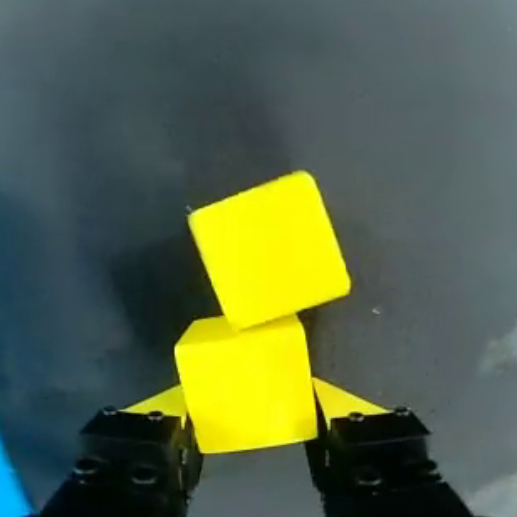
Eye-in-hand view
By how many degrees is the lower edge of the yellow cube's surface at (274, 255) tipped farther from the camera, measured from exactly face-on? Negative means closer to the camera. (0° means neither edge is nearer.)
10
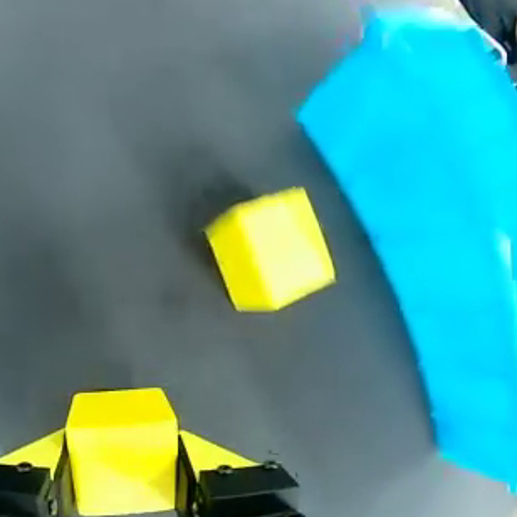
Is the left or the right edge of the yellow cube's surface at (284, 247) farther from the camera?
right
